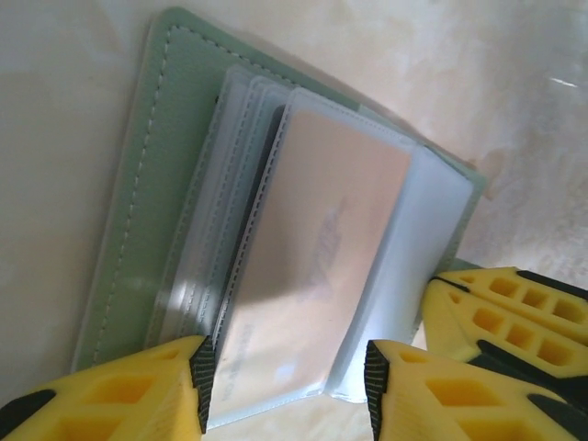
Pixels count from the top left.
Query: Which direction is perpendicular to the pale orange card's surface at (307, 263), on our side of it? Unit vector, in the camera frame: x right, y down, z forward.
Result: x=0.62, y=0.32, z=-0.72
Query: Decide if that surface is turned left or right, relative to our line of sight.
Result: Right.
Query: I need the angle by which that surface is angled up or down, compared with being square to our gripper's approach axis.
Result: Up by 2 degrees.
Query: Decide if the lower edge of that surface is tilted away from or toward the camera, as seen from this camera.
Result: Away from the camera.
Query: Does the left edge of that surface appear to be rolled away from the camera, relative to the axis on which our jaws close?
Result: No.
